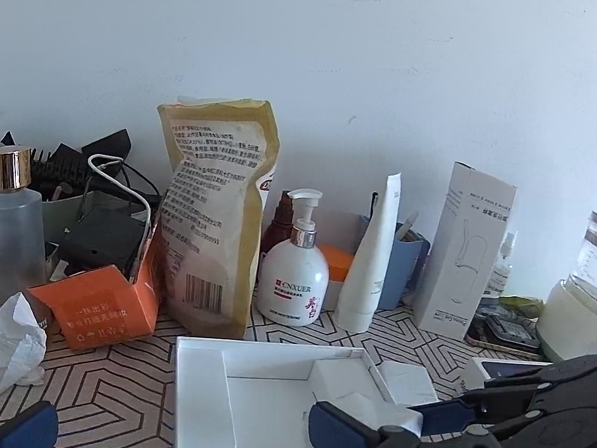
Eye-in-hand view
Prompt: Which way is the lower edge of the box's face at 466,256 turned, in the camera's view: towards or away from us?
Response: away from us

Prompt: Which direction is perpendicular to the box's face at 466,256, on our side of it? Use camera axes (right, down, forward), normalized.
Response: (-0.11, 0.27, -0.96)

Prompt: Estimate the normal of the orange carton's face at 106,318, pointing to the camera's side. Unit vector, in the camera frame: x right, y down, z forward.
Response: (0.27, 0.36, -0.90)

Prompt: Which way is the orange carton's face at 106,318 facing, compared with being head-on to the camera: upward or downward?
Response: downward

